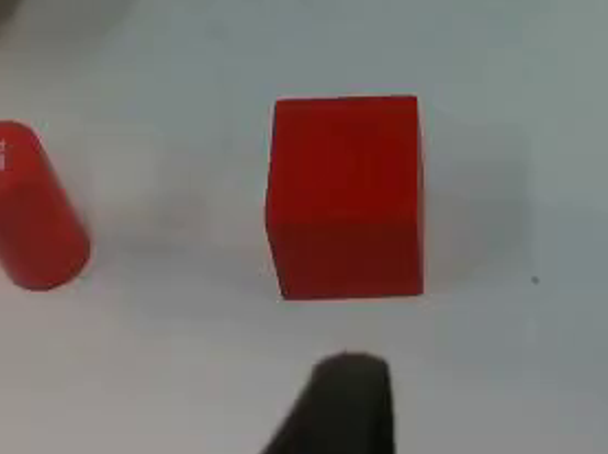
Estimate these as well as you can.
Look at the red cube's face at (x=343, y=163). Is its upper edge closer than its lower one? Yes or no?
no
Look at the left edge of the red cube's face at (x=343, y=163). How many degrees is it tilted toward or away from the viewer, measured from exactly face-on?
8° away
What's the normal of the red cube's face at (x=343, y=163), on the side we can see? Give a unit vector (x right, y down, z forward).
[-0.14, -0.56, -0.82]
